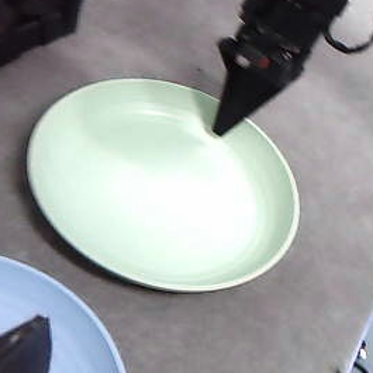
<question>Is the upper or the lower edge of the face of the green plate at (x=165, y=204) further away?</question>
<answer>The upper edge</answer>
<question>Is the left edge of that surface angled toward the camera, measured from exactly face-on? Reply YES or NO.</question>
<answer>YES</answer>
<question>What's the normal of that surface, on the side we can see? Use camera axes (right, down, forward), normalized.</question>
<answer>[0.29, -0.62, -0.73]</answer>
